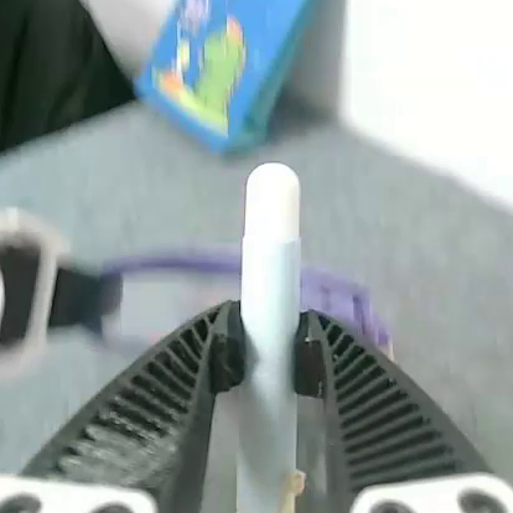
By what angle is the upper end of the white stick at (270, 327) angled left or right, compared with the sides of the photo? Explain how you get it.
Ends: upper (274, 164); lower (265, 512)
Result: Right by 1 deg
